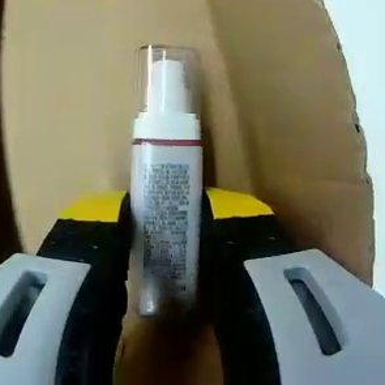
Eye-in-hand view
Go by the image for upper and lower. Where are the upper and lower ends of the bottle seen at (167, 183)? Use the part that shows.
(168, 46) and (166, 316)
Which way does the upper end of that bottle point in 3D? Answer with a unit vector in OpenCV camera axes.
(-0.01, -1.00, -0.05)
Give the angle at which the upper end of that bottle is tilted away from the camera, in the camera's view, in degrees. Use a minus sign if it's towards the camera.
-1
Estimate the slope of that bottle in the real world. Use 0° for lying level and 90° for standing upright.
7°
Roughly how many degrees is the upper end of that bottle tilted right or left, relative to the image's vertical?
0°
